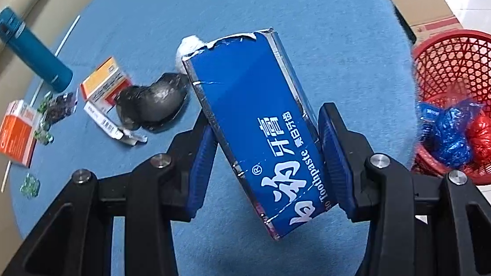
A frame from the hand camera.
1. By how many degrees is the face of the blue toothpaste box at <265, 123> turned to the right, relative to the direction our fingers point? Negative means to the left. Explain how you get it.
Normal (right, down, forward): [0.21, 0.10, -0.97]
Fingers: [0.06, -0.59, 0.81]
Result: 18
